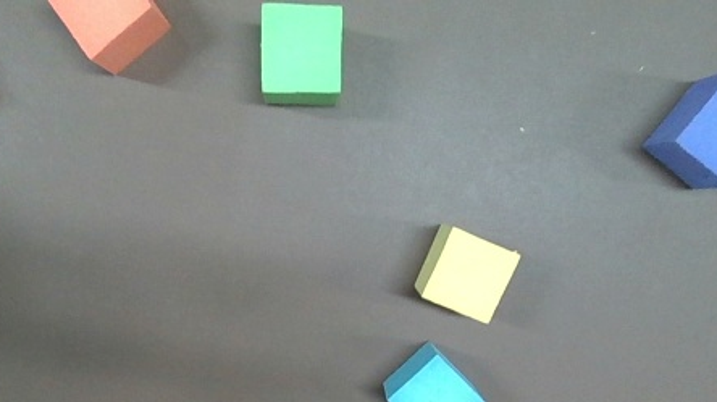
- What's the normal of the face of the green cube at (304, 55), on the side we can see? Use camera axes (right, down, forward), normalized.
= (0.01, 0.01, -1.00)
